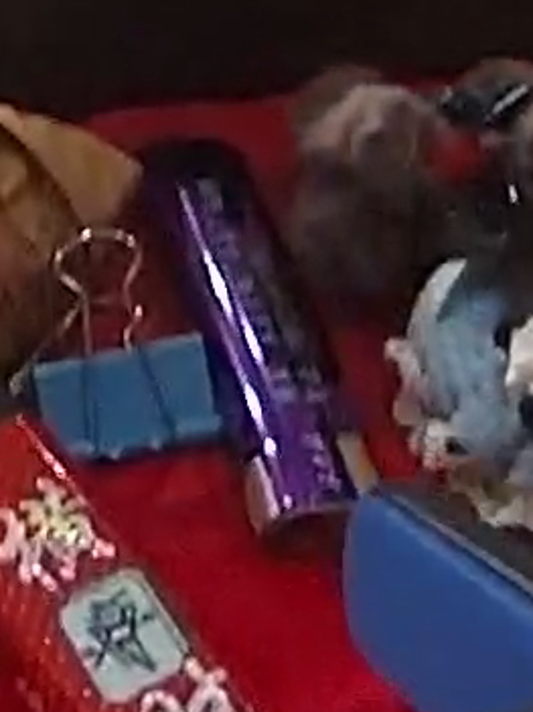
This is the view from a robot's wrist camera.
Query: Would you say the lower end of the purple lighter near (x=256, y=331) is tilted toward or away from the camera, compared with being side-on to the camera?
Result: Toward.
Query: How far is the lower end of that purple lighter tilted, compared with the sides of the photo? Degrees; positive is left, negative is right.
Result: -21
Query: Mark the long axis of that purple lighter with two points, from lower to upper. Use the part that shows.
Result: (x=329, y=528) and (x=181, y=134)
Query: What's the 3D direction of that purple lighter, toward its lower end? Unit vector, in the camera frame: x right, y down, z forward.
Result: (0.28, 0.73, -0.63)
